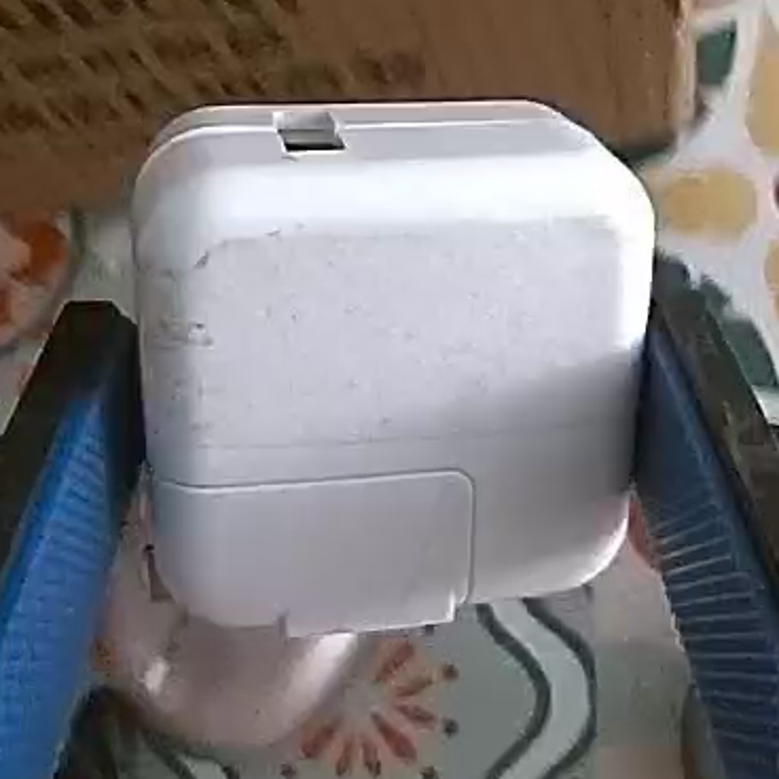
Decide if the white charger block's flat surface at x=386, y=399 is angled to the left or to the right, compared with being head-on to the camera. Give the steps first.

Normal (right, down, forward): x=0.18, y=0.46, z=-0.87
Result: Right.

